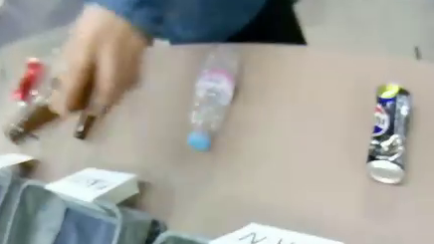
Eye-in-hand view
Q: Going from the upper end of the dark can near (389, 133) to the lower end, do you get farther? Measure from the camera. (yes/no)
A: no
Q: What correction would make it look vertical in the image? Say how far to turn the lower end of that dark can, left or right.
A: turn it 8 degrees right
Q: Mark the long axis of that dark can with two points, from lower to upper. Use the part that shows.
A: (381, 182) and (395, 84)
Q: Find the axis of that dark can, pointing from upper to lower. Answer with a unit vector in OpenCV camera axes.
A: x=-0.30, y=0.90, z=-0.33
